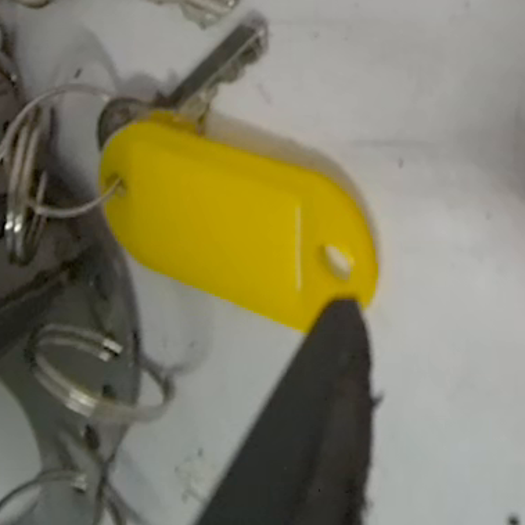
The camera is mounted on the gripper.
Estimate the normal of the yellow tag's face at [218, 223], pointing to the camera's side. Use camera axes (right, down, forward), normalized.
x=-0.65, y=0.43, z=-0.63
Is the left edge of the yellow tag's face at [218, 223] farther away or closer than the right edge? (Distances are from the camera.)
Farther away.
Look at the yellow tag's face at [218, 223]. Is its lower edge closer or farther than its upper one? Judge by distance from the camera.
Farther.
